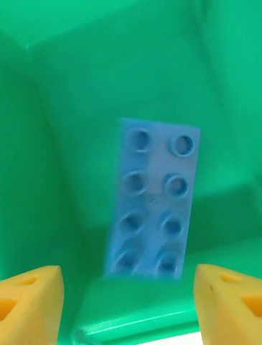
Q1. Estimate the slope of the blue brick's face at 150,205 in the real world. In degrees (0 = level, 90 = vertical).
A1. 3°

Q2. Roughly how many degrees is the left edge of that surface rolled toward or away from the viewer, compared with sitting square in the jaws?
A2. 8° away

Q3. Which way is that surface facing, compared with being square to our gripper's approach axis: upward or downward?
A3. up

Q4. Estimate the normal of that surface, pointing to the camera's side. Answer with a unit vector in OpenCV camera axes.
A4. (-0.12, -0.02, -0.99)

